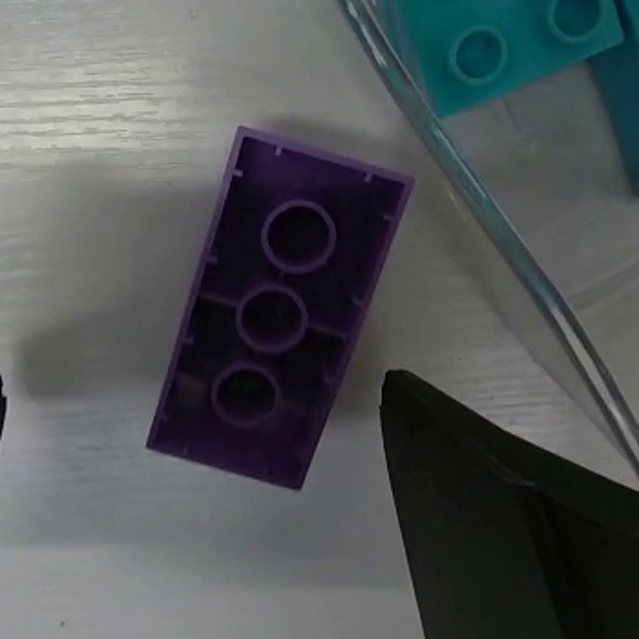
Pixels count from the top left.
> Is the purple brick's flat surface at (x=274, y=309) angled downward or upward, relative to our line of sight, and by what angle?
17 deg down
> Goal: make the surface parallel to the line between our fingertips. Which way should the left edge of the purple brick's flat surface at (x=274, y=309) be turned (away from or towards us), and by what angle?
Turn it 5 deg towards us
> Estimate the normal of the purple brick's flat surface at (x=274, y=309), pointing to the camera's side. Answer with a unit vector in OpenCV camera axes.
[0.04, 0.31, -0.95]
